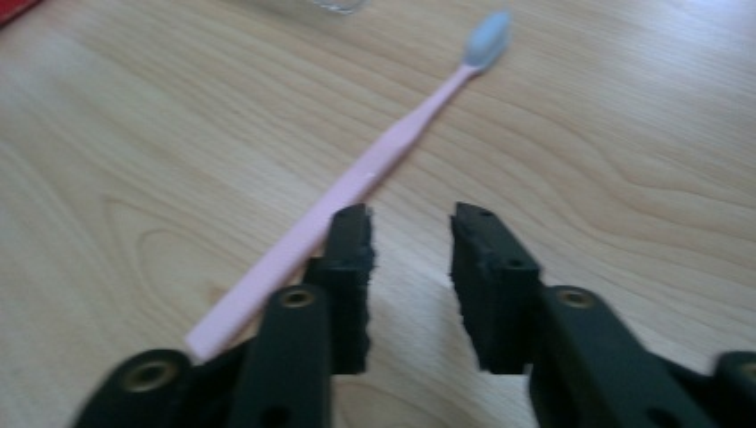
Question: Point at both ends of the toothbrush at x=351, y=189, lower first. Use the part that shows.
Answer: x=189, y=355 and x=514, y=22

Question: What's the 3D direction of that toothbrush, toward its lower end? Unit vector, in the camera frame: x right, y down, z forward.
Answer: [-0.65, 0.70, -0.30]

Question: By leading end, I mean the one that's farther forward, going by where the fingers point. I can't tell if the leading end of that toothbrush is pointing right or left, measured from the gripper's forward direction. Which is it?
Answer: right

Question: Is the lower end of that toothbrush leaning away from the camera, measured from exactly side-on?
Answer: no

